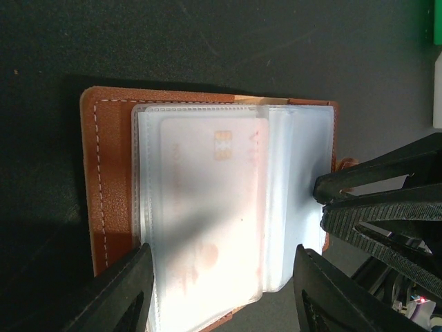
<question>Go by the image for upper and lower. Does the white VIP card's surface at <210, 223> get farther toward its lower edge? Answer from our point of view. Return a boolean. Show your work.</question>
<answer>Normal (right, down, forward): x=0.66, y=0.14, z=-0.74
Result: true</answer>
